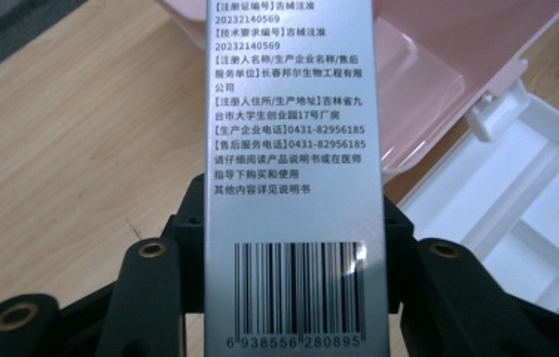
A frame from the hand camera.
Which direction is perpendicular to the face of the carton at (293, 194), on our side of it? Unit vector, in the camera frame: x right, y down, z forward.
[0.09, -0.15, -0.98]
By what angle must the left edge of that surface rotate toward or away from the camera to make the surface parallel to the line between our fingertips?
Turn it 1 degree toward the camera
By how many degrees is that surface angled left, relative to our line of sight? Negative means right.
-8
